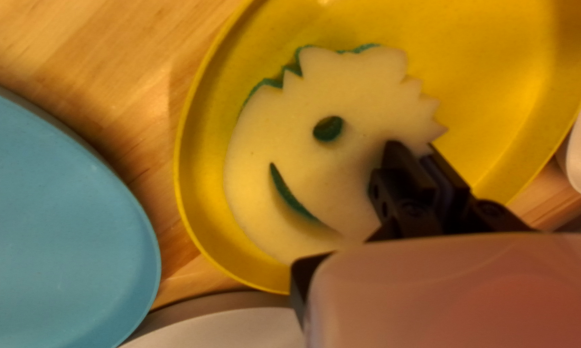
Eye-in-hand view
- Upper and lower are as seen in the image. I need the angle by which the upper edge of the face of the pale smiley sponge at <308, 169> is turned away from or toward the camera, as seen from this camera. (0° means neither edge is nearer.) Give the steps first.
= Normal (right, down, forward): x=0.05, y=0.40, z=-0.92
Result: 23° toward.
